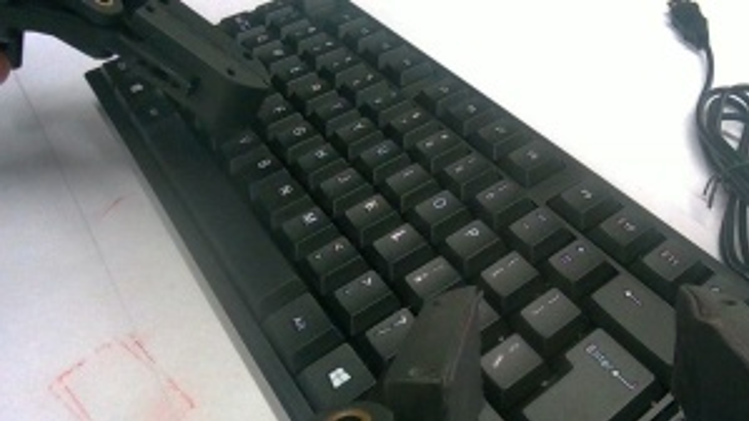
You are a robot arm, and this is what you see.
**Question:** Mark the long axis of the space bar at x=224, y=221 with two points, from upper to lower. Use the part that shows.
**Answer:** x=159, y=121 and x=280, y=308

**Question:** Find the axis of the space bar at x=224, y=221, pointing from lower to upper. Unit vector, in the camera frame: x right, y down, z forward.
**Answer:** x=-0.46, y=-0.51, z=0.72

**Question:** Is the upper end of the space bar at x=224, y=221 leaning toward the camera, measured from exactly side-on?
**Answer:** No.

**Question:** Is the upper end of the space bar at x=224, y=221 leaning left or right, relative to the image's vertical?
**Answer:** Left.

